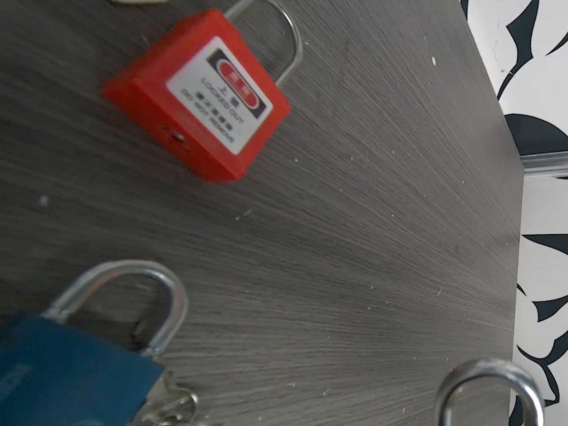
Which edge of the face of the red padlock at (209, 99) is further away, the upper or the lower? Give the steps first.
Normal (right, down, forward): (0.64, -0.07, -0.77)
Result: upper

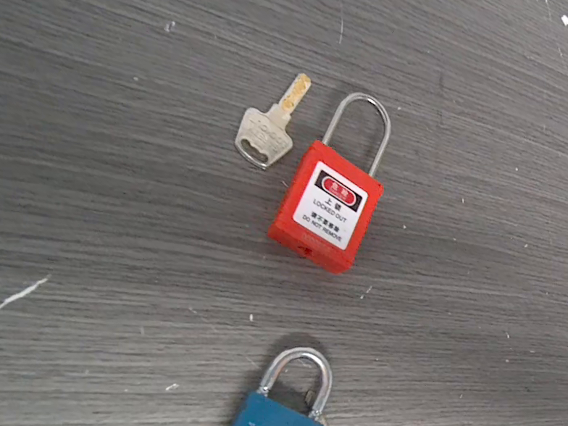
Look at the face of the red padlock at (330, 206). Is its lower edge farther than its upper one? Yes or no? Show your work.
Normal (right, down, forward): (0.24, -0.25, -0.94)
Result: no

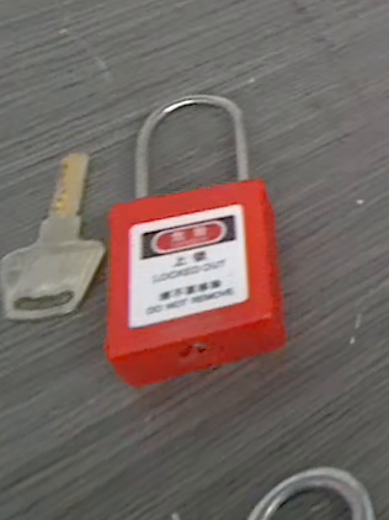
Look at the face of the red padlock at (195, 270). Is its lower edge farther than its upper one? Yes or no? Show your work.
Normal (right, down, forward): (-0.25, -0.50, -0.83)
Result: no

